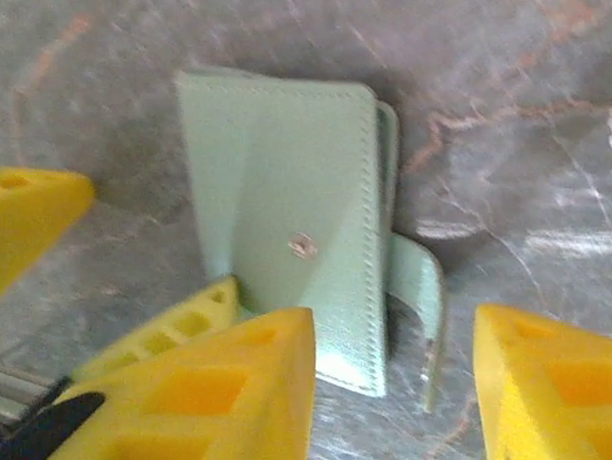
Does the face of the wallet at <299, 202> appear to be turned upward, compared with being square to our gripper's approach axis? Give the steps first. Normal (right, down, forward): x=-0.58, y=0.38, z=-0.72
Fingers: x=0.13, y=-0.60, z=0.79
Result: Yes.
